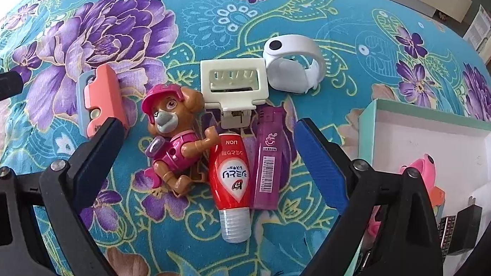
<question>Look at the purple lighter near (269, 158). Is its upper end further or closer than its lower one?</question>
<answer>further</answer>
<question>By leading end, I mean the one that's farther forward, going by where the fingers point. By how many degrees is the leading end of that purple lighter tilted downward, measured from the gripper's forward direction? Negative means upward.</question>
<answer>-35</answer>
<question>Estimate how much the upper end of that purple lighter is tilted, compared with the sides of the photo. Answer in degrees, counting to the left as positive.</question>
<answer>-4</answer>
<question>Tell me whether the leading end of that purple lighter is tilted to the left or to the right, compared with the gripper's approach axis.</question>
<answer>right</answer>
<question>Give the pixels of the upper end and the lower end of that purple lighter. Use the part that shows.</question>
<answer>(271, 105) and (264, 209)</answer>
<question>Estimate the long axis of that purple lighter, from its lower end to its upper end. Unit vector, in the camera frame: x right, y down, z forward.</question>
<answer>(0.08, -0.93, 0.35)</answer>
